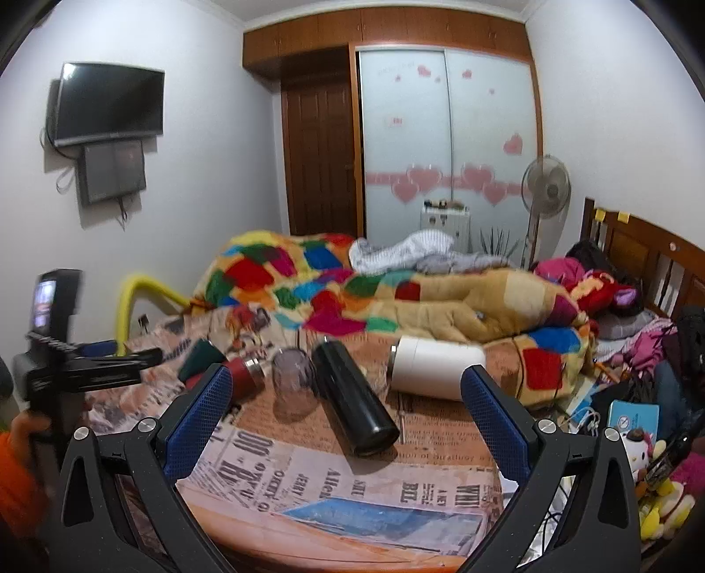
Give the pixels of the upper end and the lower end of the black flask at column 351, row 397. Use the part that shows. column 321, row 342 and column 382, row 451
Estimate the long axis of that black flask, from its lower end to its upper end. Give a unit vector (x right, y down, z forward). [-0.39, -0.40, 0.83]
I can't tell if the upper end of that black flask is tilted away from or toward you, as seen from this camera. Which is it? away from me
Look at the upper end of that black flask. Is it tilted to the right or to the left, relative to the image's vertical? to the left
